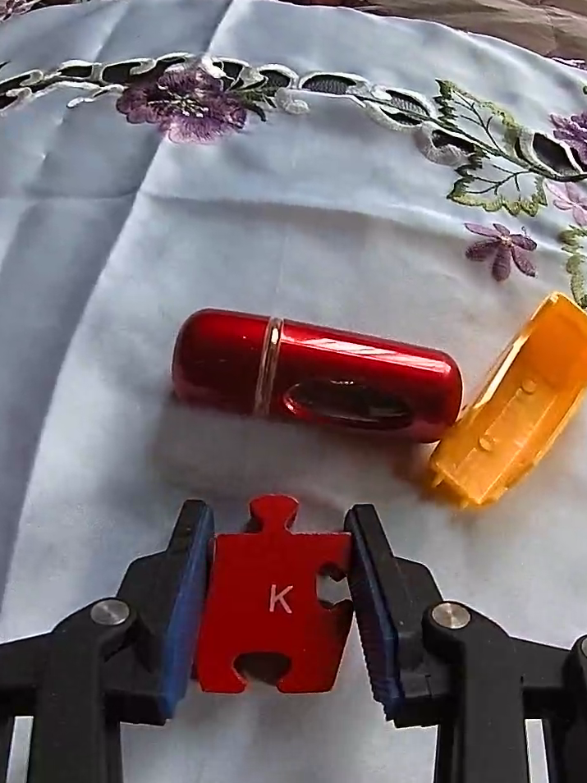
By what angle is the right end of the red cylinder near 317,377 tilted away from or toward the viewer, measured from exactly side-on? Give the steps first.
Ends: right 461,401; left 174,353
Axis, left to right (right, down, forward): [0.99, 0.16, 0.02]
Result: Away by 4°.
